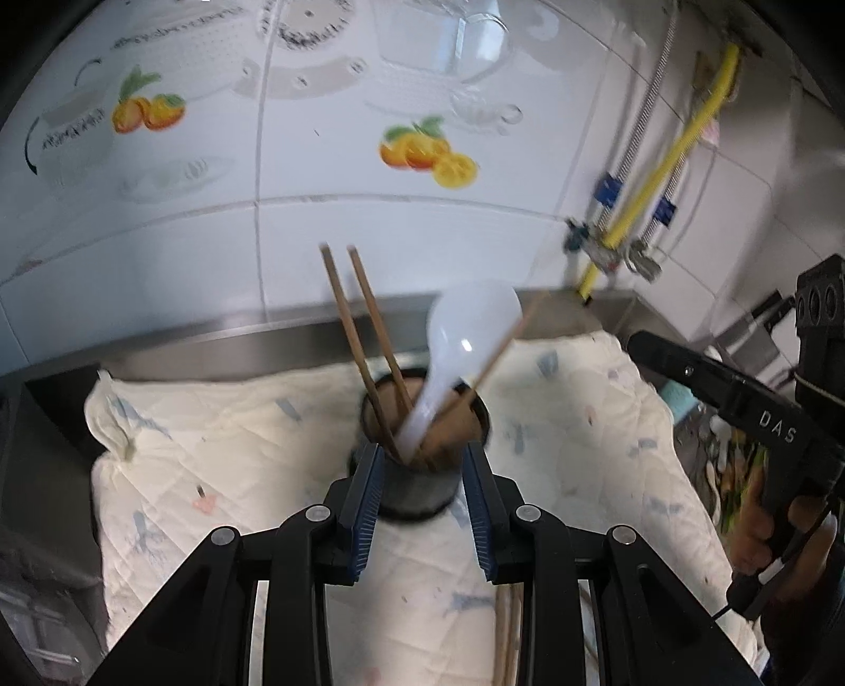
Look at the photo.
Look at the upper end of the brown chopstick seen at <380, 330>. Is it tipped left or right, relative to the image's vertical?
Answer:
left
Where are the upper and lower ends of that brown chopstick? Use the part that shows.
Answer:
<351, 245> and <411, 416>
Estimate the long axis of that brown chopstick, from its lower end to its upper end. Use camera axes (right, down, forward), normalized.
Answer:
x=-0.32, y=-0.94, z=-0.15
